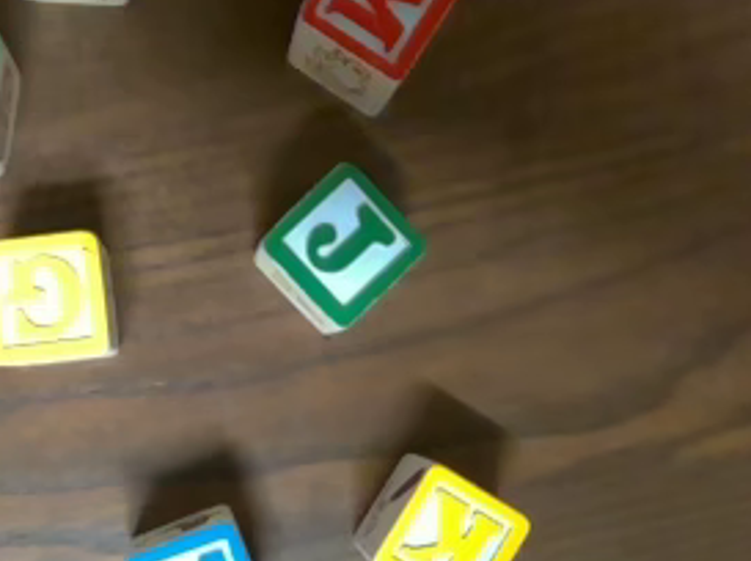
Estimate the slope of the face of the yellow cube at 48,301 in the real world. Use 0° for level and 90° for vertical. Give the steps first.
Normal (right, down, forward): (0.19, -0.11, -0.98)
Up: (0.19, -0.11, -0.98)
Result: 0 degrees.
